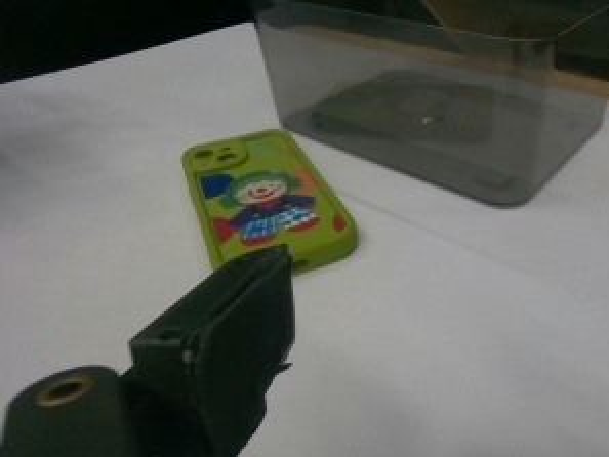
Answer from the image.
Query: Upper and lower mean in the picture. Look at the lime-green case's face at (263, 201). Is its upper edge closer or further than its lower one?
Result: Further
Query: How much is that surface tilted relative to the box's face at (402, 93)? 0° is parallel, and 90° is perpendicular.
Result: 90°
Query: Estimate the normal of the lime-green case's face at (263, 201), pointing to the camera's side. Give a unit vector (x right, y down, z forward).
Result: (-0.19, -0.79, -0.59)
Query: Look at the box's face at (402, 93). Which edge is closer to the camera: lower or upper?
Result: Upper
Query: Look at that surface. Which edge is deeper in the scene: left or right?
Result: Left
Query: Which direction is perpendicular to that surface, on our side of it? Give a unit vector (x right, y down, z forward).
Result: (-0.73, 0.52, -0.45)
